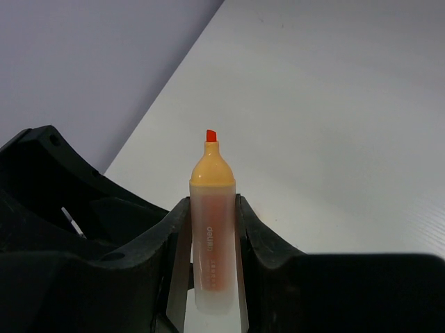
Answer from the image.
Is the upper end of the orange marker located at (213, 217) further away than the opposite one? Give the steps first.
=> Ends: upper (212, 130); lower (214, 314)
Axis, lower to upper (right, down, forward): [0.00, -0.97, -0.24]
Result: no
